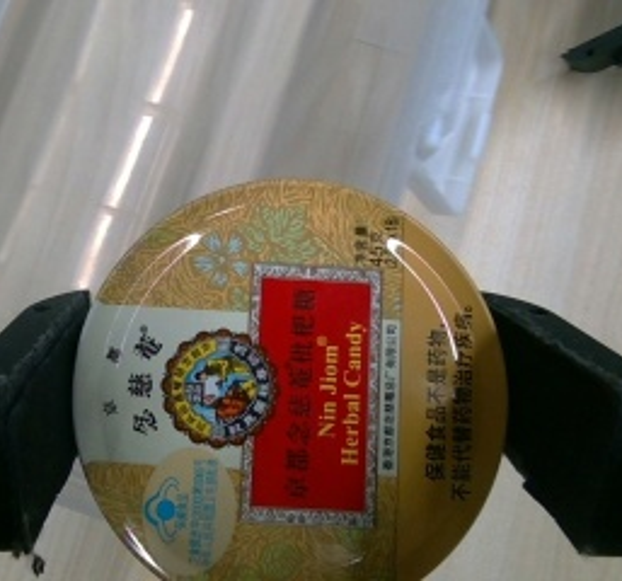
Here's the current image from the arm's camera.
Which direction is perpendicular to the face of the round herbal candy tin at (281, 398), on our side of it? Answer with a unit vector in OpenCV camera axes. x=0.13, y=-0.08, z=-0.99
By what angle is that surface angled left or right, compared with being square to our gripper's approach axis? 1° left
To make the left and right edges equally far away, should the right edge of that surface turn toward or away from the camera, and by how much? Turn it 4° toward the camera
